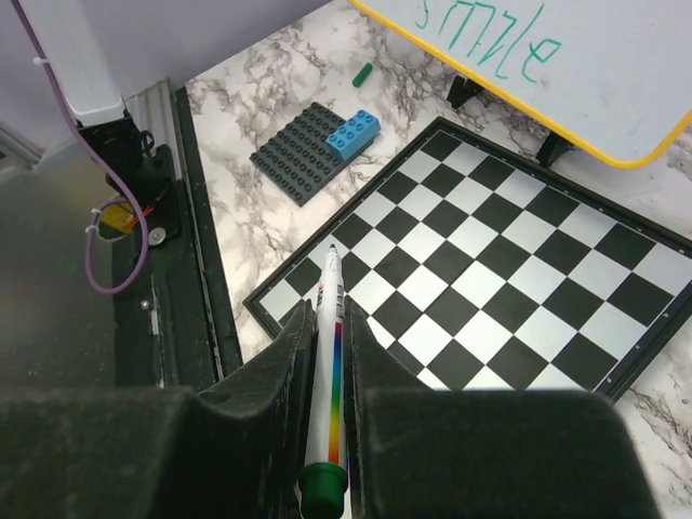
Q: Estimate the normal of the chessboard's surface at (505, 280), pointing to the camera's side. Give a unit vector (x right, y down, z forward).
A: x=-0.31, y=-0.47, z=-0.82
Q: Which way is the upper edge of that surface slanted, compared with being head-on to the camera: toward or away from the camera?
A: away from the camera
